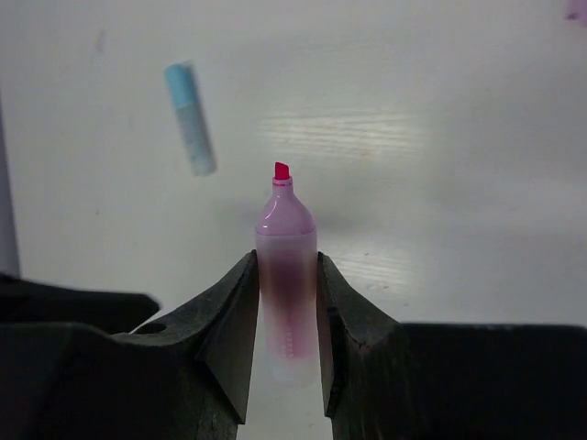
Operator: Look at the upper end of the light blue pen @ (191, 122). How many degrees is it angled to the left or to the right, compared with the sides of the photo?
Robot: 16 degrees to the left.
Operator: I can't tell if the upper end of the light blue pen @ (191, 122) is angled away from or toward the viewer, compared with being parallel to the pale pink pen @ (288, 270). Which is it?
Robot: Away from the viewer.
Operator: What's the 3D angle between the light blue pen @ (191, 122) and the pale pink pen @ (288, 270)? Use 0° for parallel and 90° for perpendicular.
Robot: 20 degrees.
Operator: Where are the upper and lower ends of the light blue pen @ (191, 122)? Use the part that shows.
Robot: (175, 64) and (206, 175)
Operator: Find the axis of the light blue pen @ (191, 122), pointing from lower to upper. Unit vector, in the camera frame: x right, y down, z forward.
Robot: (-0.25, -0.96, -0.10)
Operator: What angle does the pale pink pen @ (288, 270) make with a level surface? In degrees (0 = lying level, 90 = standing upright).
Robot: 12 degrees.
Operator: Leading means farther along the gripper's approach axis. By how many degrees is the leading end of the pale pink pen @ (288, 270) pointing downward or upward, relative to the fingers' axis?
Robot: 62 degrees upward.
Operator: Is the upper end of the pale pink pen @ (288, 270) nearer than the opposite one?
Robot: Yes.
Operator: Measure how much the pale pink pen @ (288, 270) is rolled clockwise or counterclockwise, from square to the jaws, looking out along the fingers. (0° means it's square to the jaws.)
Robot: 3 degrees counterclockwise.
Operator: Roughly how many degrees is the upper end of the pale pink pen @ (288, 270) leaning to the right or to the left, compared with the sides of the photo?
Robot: 4 degrees to the left.
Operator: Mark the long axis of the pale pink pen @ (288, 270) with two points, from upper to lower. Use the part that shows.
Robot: (281, 162) and (295, 386)
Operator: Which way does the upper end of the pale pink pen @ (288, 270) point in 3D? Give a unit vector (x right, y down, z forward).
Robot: (-0.05, -0.93, -0.37)
